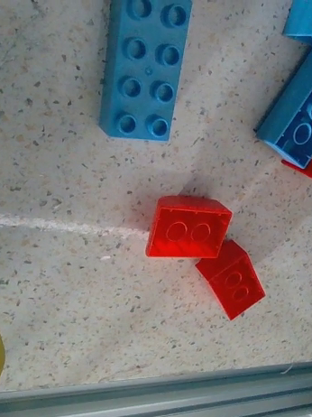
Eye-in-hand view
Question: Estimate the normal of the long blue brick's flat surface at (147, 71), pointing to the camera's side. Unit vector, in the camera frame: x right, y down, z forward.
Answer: [0.35, 0.40, -0.85]

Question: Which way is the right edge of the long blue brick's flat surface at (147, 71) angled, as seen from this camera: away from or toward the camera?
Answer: Away

